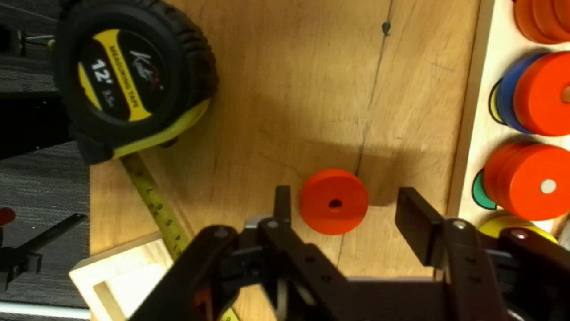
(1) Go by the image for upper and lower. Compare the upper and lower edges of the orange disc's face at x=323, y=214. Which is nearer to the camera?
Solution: upper
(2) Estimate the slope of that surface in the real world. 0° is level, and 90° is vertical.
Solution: 4 deg
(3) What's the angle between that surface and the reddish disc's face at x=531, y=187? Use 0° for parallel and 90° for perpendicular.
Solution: 7 deg
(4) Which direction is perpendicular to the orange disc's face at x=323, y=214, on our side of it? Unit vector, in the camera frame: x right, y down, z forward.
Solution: [0.02, 0.33, -0.94]
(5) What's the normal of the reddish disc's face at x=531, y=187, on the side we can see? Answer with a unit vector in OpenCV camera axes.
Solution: [0.00, 0.21, -0.98]
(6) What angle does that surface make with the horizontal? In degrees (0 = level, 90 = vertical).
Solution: 4 deg
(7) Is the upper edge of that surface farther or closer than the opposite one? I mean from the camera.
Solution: closer
